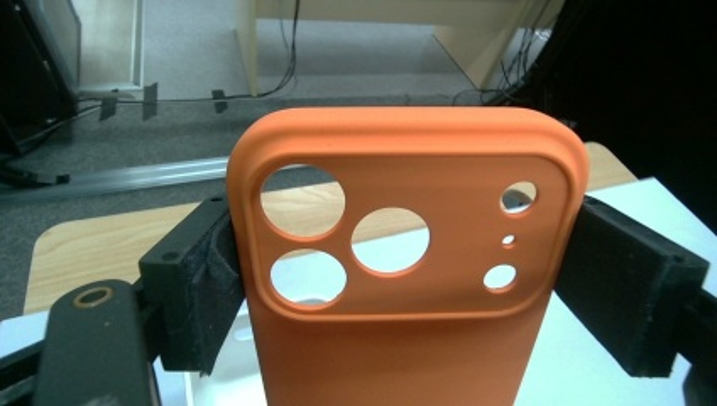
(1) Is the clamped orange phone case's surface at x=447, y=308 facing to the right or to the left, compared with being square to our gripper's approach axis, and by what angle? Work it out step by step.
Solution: Normal (right, down, forward): [0.03, 0.45, -0.89]
Fingers: [0.00, -0.30, 0.95]
Result: right by 2°
